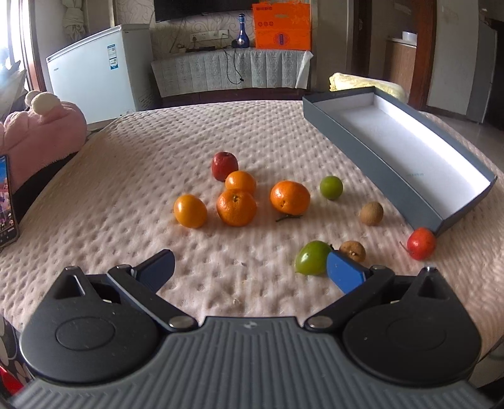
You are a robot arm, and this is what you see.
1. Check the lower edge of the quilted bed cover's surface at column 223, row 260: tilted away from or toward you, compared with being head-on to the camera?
toward
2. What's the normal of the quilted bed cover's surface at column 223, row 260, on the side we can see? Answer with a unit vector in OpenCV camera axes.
(-0.03, -0.75, -0.66)
